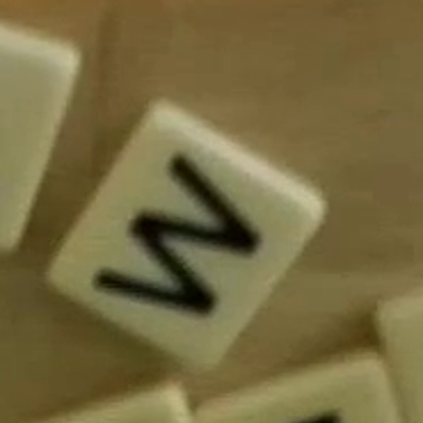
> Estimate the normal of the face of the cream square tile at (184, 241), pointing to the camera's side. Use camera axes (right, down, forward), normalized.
(0.08, 0.31, -0.95)
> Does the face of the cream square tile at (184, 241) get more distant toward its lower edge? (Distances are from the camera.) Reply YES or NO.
YES
